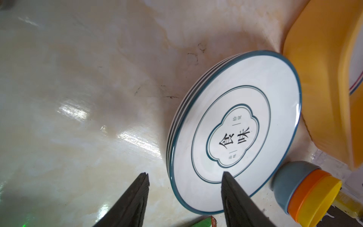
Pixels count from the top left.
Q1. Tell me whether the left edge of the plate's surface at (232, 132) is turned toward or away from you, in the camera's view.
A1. toward me

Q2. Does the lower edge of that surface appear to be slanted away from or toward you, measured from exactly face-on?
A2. away from me

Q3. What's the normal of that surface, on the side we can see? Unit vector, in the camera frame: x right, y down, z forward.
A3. x=0.38, y=0.34, z=-0.86

